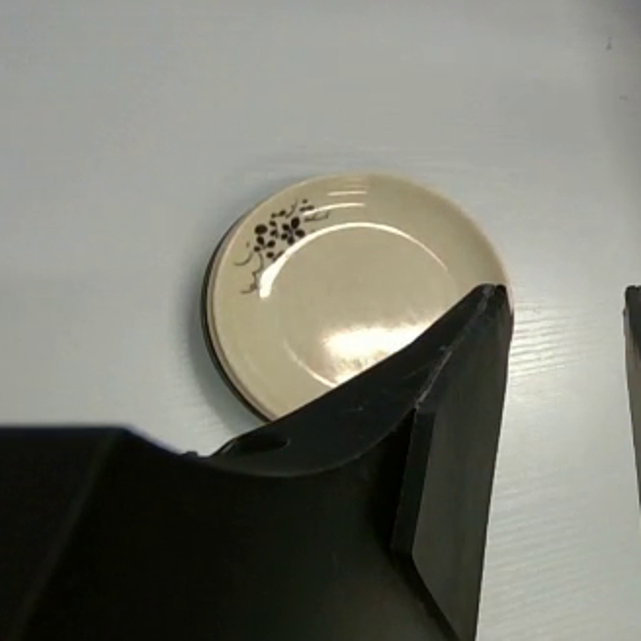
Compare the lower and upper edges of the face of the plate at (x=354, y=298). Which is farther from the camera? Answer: Upper.
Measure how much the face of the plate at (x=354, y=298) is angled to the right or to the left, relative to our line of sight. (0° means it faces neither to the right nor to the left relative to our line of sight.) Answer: Right by 15 degrees.
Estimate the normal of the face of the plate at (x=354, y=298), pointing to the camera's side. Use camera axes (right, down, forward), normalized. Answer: (0.20, -0.36, -0.91)
